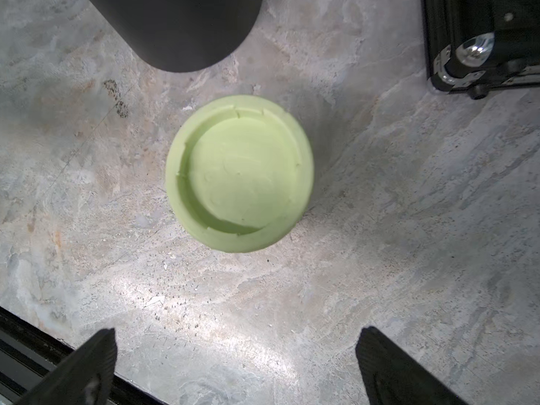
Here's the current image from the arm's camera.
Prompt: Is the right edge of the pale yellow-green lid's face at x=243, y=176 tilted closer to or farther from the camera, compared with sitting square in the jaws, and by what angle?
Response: 9° closer to the camera.

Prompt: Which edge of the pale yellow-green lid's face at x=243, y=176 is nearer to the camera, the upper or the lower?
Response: The lower edge.

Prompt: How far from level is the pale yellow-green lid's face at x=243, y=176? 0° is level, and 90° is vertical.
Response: 1°.

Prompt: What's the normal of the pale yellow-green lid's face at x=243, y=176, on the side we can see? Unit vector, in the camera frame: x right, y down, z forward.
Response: x=-0.01, y=-0.10, z=-1.00

